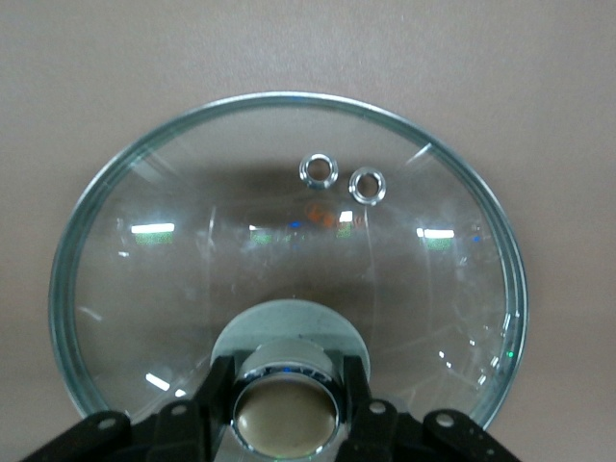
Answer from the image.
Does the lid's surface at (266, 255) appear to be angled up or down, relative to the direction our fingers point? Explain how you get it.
Normal (right, down, forward): [0.00, 0.22, -0.98]
Fingers: [0.01, -0.08, 1.00]
Result: down
